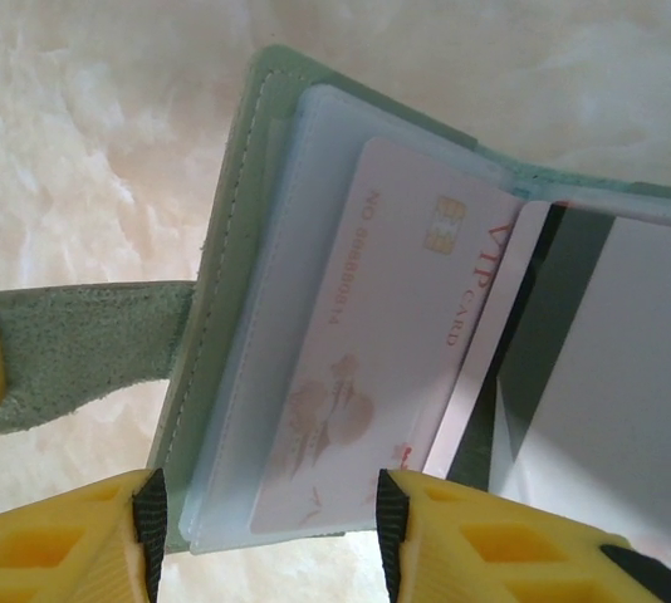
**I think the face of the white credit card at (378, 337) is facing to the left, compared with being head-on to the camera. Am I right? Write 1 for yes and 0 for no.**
0

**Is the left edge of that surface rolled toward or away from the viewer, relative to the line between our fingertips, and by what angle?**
toward the viewer by 26°

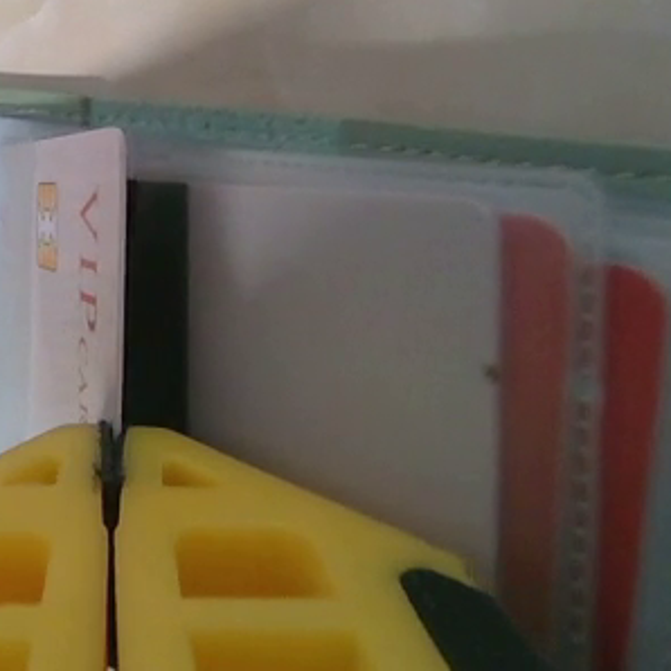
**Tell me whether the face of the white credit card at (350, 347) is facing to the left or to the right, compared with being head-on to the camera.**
to the left

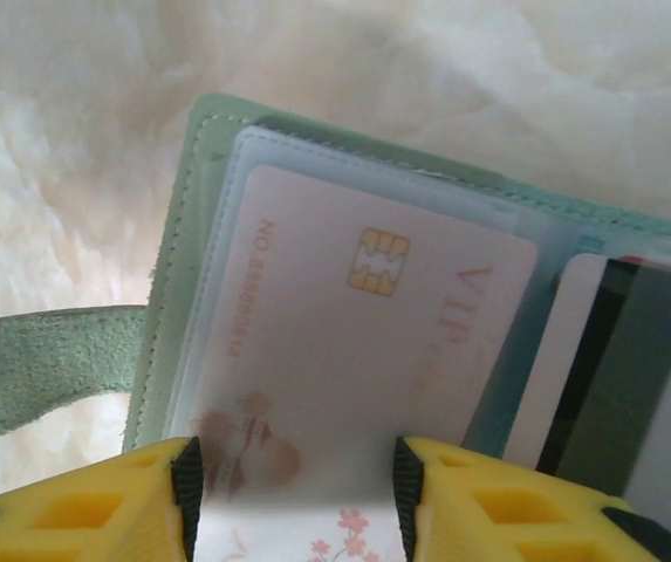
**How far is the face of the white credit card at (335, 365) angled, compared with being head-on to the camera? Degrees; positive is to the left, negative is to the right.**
-1

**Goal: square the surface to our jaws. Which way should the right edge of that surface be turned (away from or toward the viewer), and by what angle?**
turn it away from the viewer by 4°

